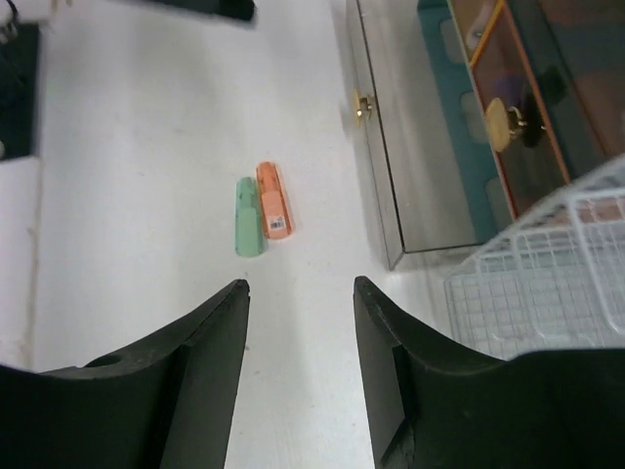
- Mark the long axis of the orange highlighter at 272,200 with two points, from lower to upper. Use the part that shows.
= 280,239 and 264,161
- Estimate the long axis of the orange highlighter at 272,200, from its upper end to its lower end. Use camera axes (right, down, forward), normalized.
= (0.21, 0.90, -0.37)
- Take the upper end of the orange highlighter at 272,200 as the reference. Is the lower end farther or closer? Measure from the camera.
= Closer.
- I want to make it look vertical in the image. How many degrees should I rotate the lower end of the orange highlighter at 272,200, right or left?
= Turn it left by 11°.
